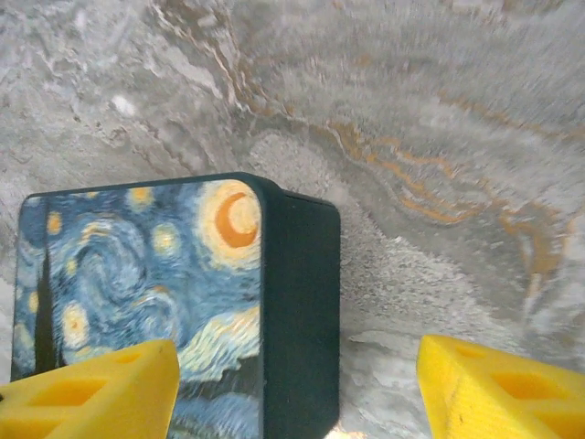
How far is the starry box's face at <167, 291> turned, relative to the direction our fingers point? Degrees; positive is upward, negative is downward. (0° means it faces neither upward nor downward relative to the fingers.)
29
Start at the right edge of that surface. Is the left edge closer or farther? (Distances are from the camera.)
Farther
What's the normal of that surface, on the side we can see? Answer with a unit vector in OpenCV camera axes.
(-0.48, -0.04, -0.87)
